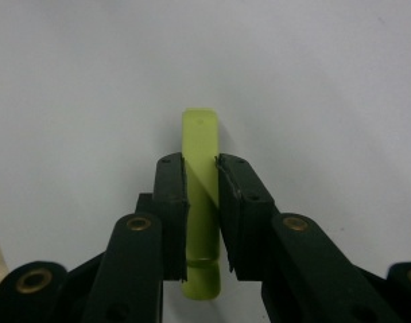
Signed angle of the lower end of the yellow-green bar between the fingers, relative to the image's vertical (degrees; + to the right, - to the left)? 1
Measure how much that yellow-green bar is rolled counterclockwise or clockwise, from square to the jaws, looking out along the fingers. CCW by 1°
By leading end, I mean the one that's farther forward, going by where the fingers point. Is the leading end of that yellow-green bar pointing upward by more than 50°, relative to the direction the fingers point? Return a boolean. true
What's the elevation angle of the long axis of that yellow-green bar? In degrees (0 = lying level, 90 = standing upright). 2°
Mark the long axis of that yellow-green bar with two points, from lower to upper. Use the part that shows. (x=204, y=299) and (x=199, y=108)
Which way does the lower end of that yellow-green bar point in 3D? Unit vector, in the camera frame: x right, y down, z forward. x=0.03, y=0.98, z=-0.20
